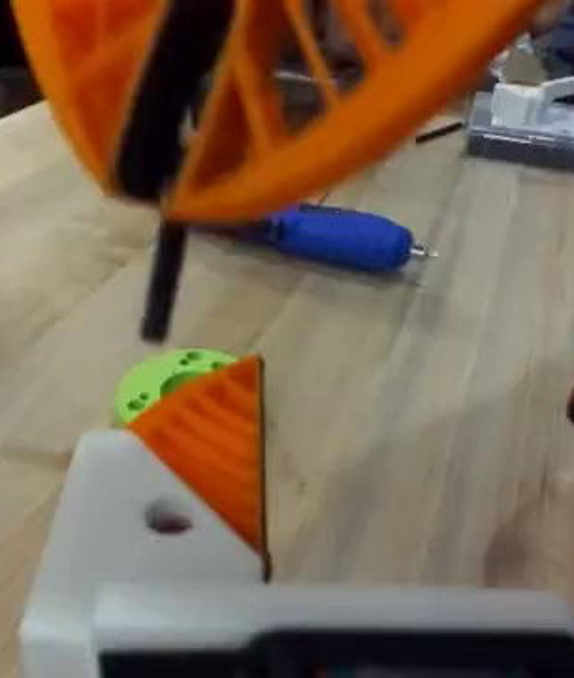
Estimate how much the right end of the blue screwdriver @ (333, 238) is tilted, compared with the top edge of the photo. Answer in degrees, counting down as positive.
7
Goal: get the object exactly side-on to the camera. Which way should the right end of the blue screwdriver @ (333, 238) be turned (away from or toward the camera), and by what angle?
Turn it away from the camera by 13 degrees
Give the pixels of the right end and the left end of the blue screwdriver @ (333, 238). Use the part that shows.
(436, 251) and (233, 225)
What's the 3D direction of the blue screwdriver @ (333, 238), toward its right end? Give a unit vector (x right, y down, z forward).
[0.95, 0.17, -0.26]
